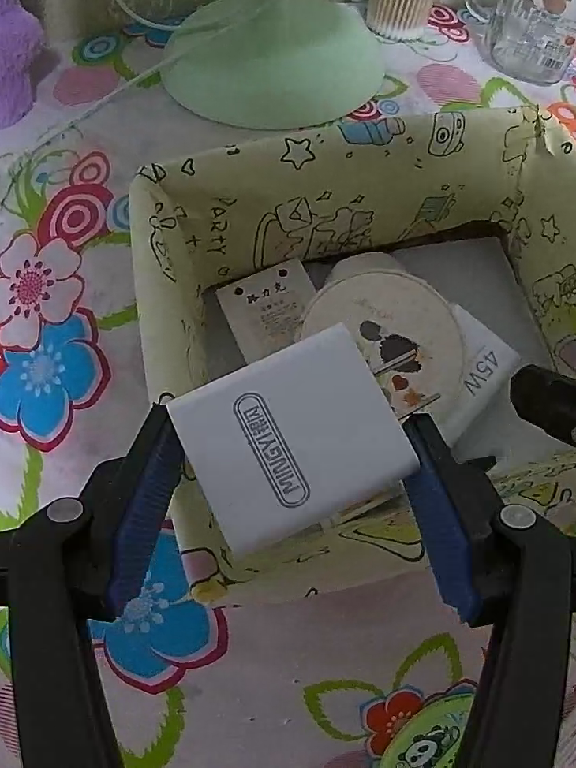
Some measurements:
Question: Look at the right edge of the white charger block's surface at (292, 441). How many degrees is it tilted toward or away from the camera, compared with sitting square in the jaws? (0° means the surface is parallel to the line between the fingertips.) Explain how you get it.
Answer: Normal (right, down, forward): (0.00, -0.23, -0.97)
Line between the fingertips: (1.00, 0.00, 0.02)
Result: 1 deg toward the camera

